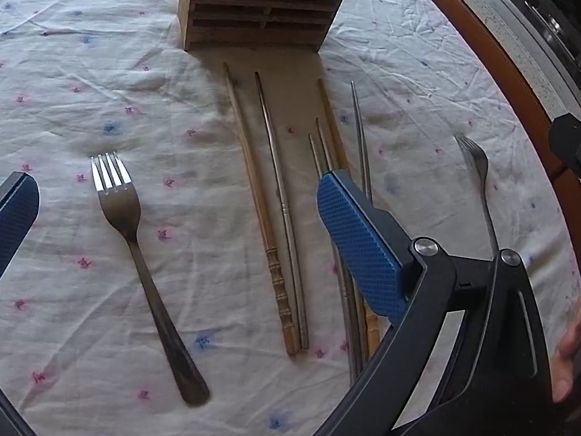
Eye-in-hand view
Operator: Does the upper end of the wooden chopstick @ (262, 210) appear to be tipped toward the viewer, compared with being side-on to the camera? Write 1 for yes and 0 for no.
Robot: 0
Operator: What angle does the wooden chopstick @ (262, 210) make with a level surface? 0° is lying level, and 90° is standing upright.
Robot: 1°
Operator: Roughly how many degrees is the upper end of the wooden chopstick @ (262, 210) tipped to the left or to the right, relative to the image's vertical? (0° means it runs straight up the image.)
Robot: 13° left
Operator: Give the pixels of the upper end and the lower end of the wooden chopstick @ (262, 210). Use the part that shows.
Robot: (224, 63) and (292, 355)
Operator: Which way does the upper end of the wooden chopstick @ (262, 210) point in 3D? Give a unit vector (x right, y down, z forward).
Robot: (-0.27, -0.93, 0.25)
